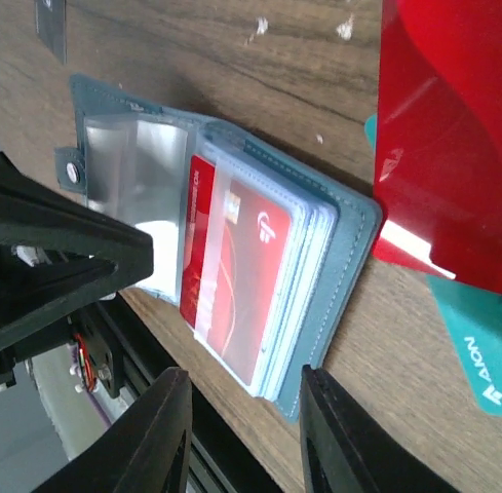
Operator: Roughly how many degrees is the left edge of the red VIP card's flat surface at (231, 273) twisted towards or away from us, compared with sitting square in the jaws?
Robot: 48° away from us.
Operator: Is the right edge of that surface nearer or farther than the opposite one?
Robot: Nearer.
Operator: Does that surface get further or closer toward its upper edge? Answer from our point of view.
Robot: Closer.
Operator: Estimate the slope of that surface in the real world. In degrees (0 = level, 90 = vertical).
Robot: 1°.
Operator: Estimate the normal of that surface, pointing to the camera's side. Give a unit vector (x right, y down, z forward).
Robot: (-0.74, 0.27, -0.62)
